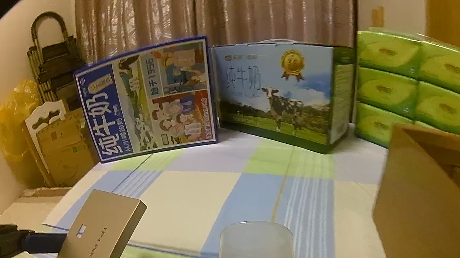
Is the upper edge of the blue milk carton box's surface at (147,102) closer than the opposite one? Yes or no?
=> yes
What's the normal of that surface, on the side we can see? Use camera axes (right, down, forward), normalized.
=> (0.04, 0.36, -0.93)
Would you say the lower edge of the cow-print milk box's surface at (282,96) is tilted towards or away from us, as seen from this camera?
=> away from us
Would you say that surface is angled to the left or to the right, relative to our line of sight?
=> to the left
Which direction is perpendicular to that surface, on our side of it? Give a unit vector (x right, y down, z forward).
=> (-0.68, 0.32, -0.66)
